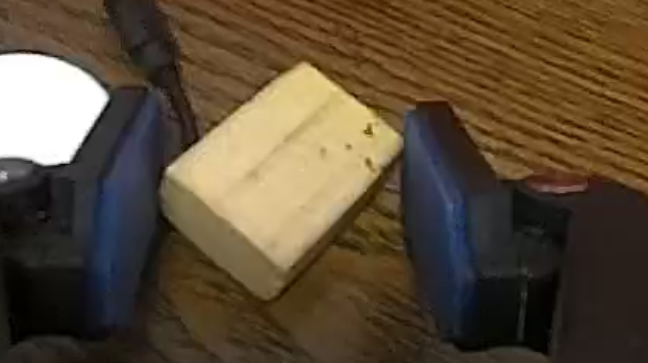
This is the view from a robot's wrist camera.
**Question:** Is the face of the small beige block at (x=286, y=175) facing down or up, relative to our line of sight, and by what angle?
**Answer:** 4 degrees up

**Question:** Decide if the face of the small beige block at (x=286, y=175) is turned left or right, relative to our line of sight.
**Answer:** Right

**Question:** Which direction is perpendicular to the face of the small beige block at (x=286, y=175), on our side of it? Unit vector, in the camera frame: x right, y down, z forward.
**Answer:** [0.21, -0.06, -0.98]

